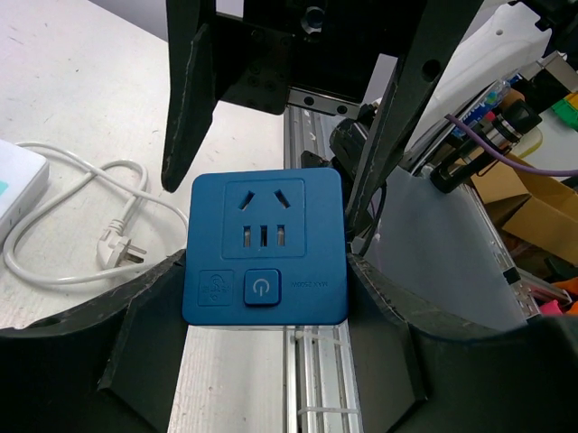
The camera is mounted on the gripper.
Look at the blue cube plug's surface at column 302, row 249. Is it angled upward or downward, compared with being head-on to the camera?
up

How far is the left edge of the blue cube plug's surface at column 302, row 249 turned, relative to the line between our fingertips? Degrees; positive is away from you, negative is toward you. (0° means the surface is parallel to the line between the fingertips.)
6

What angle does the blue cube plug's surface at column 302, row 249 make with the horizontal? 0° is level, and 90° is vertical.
43°

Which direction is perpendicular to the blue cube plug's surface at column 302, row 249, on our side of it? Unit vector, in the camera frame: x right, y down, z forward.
[-0.09, -0.34, -0.94]

